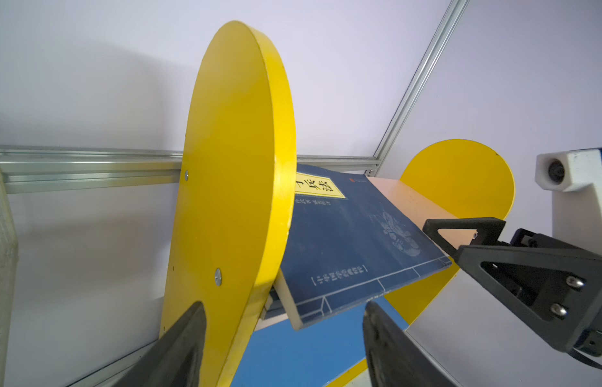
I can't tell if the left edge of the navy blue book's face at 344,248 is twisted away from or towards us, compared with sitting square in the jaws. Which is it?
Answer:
towards
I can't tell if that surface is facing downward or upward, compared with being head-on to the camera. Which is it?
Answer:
up
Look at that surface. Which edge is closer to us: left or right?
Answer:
the left edge
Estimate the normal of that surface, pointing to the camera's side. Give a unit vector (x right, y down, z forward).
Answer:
(0.42, -0.78, -0.45)
